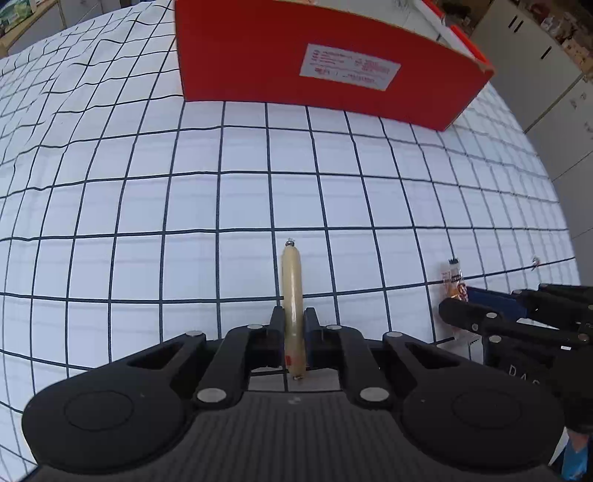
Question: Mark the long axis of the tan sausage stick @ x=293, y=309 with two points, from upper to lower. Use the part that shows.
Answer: x=289, y=238 and x=296, y=379

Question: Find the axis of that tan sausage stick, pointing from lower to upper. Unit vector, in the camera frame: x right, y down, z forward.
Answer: x=-0.06, y=-0.88, z=0.48

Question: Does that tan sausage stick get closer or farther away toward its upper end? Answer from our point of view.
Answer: Farther away

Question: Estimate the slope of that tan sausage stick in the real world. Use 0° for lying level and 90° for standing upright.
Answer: 8°

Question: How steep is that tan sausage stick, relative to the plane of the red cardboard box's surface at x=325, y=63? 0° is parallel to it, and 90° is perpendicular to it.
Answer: 78°

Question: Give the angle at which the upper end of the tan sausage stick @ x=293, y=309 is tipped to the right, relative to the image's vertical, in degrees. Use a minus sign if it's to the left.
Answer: -3

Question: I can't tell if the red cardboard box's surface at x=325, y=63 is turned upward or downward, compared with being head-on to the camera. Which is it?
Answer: Down

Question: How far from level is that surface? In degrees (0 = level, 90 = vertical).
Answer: 86°

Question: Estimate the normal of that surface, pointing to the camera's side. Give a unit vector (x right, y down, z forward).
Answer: x=0.04, y=0.96, z=-0.28

